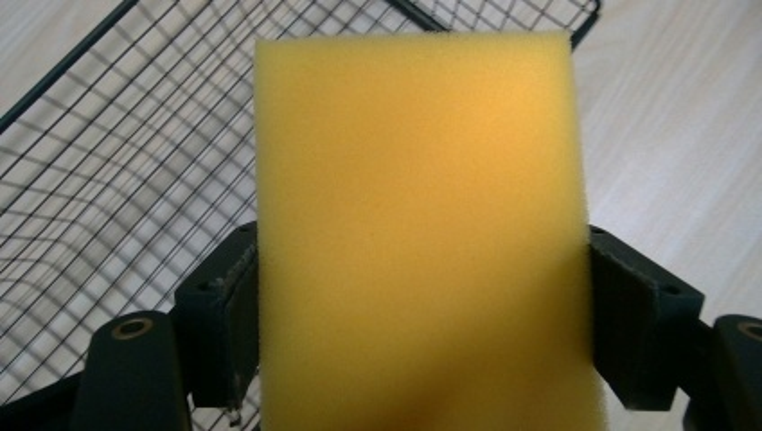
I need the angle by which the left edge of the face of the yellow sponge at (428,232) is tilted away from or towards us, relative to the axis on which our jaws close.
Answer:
Towards by 1 degree.
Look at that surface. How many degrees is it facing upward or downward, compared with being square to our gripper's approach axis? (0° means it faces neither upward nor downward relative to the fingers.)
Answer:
Up by 20 degrees.
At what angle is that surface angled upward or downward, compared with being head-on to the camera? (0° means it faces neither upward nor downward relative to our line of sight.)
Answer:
0 degrees.
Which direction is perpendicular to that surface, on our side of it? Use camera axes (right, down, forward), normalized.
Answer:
(0.02, -0.04, -1.00)
